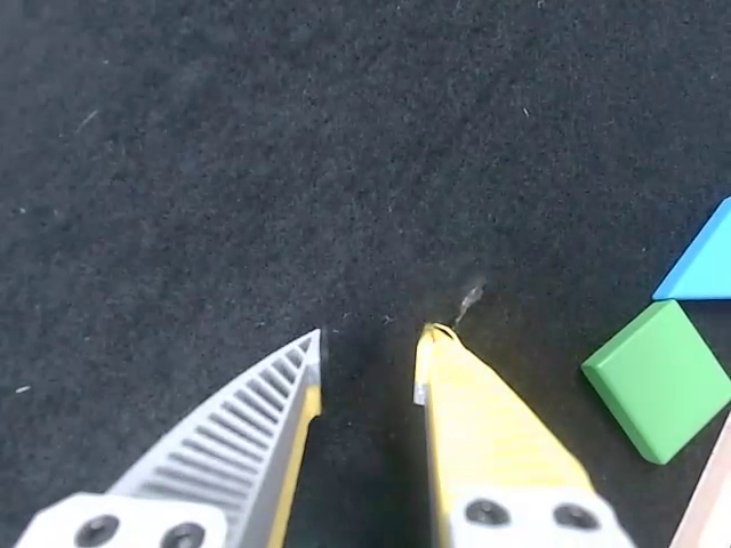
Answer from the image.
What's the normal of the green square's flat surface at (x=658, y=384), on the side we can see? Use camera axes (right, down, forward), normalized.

x=0.18, y=-0.12, z=-0.98

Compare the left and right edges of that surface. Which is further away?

Right.

